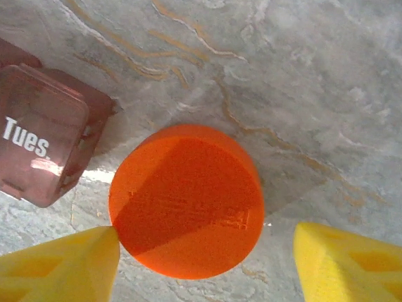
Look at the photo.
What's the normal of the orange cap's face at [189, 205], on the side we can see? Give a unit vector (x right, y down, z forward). [-0.12, 0.28, -0.95]
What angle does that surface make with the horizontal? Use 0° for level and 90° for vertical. 2°.
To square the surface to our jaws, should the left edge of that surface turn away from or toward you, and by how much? Turn it toward me by 6°.
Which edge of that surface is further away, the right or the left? Left.
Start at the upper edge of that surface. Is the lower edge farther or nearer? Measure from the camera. Farther.
